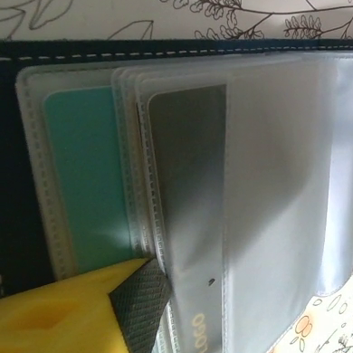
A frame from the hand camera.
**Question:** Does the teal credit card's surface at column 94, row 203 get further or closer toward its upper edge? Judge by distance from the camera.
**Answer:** closer

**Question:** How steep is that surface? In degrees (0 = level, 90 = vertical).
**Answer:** 11°

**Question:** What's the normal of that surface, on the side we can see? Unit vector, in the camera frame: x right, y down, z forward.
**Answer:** (0.27, 0.33, -0.90)

